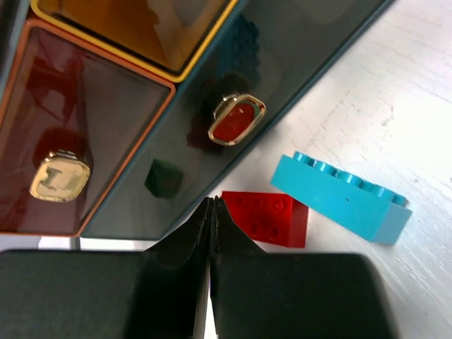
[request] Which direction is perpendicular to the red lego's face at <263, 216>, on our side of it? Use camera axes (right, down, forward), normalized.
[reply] x=-0.73, y=-0.16, z=-0.66
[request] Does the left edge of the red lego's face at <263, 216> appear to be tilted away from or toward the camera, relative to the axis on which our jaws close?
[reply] Away.
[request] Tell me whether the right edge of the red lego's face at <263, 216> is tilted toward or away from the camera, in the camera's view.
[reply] Toward.
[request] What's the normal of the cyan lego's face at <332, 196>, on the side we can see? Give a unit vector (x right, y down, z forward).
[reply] x=-0.71, y=-0.23, z=-0.66
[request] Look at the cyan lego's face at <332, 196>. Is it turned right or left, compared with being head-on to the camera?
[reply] Left.
